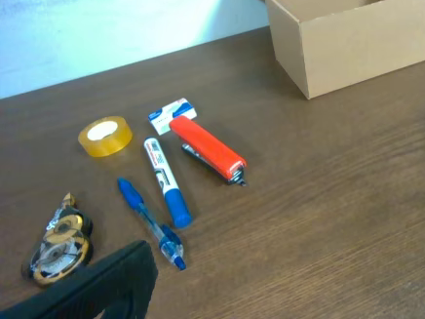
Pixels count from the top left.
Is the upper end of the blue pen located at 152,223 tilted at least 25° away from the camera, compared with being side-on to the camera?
Yes
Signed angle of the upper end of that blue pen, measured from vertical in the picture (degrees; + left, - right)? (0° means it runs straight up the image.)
38
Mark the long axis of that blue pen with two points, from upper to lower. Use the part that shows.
118,178 and 187,267
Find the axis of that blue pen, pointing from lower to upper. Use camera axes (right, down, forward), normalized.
(-0.53, -0.45, 0.72)
